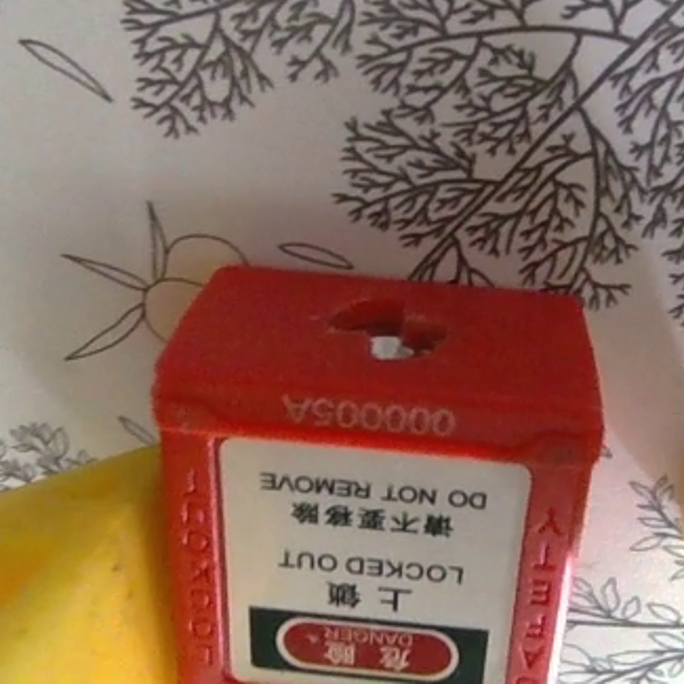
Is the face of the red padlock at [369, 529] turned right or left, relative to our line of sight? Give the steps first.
Normal (right, down, forward): (-0.15, 0.53, -0.83)
Result: Left

